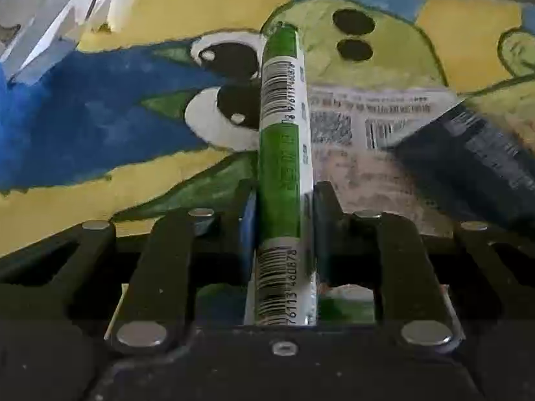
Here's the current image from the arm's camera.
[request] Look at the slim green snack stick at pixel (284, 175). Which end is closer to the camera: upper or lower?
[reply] Lower.
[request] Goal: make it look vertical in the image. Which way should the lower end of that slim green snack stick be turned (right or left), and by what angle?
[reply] 0°.
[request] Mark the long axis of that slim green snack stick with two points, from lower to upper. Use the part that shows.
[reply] (284, 325) and (284, 25)
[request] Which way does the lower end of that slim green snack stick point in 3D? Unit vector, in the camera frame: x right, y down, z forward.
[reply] x=-0.02, y=0.82, z=-0.57
